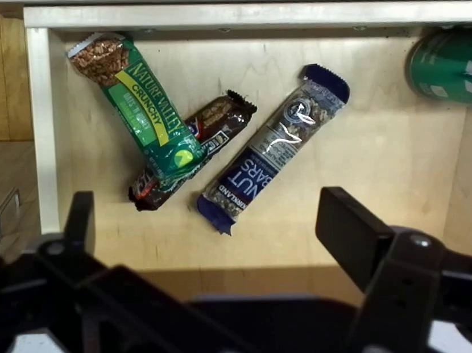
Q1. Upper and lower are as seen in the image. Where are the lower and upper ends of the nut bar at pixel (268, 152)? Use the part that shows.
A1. (208, 222) and (335, 74)

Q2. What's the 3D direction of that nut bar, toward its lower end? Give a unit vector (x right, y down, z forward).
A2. [-0.64, 0.77, -0.08]

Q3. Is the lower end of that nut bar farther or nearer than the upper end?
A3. Nearer

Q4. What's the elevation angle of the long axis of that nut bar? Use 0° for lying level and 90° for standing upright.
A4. 5°

